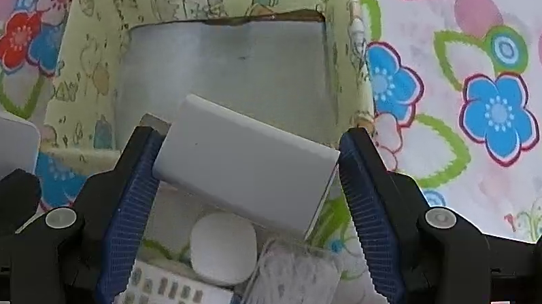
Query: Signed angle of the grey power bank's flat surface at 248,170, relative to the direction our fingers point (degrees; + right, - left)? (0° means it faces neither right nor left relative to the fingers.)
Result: -12
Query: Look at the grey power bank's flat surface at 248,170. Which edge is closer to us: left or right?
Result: Right.
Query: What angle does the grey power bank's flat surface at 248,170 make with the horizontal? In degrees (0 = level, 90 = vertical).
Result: 11°.
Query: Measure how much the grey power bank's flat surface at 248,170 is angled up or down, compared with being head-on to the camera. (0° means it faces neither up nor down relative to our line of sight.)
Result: 2° up.
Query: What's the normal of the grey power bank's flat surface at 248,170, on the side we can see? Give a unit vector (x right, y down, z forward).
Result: (-0.12, -0.07, -0.99)
